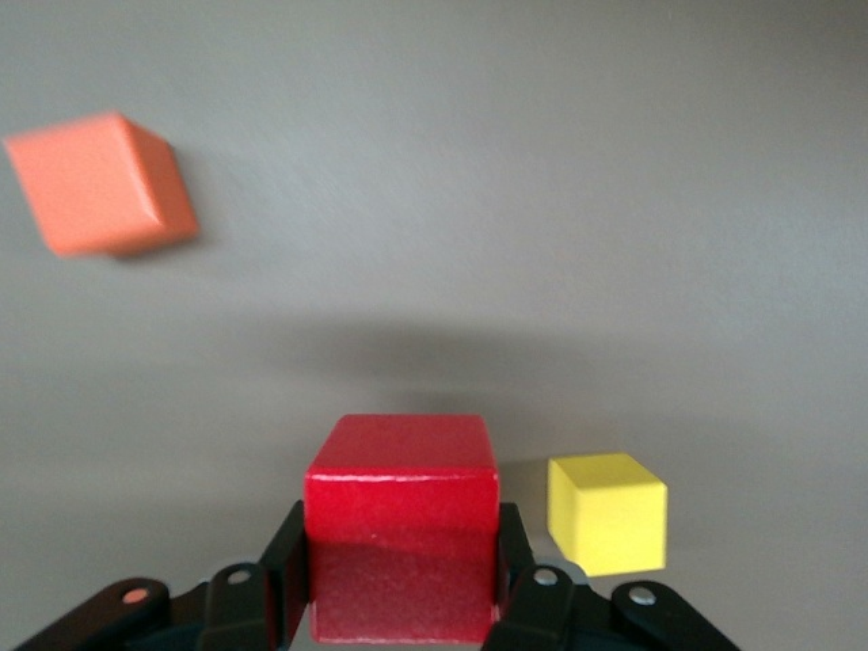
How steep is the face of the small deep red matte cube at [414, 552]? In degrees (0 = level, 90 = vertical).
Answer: 6 degrees
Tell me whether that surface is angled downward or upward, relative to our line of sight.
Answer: down
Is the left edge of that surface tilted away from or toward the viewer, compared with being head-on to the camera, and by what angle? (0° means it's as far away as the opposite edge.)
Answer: away by 2 degrees
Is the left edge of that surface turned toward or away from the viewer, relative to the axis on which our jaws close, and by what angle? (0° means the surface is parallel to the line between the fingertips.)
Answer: 0 degrees
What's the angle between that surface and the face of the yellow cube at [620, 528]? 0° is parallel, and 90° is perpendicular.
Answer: 5 degrees
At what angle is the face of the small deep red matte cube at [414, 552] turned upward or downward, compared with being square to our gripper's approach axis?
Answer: down by 2 degrees
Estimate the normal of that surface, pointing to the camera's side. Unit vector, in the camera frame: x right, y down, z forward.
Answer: (0.00, 0.11, -0.99)
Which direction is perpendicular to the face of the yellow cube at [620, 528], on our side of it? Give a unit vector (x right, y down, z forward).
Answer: (0.05, 0.04, -1.00)
